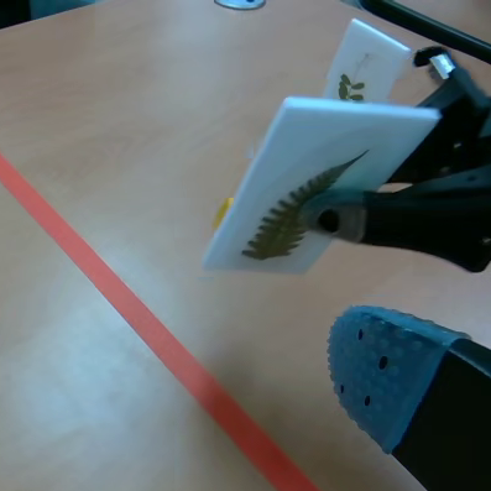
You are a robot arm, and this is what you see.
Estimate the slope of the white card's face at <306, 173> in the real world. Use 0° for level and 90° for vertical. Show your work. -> Normal (right, down, forward): x=0.23, y=0.77, z=-0.59
Up: x=0.24, y=-0.65, z=-0.72
Result: 89°
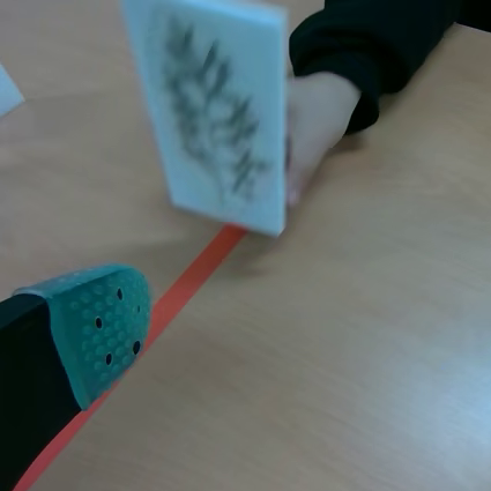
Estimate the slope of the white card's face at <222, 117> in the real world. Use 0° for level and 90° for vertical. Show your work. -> Normal (right, down, forward): x=-0.41, y=0.62, z=-0.67
Up: x=-0.18, y=-0.60, z=-0.78
Result: 77°
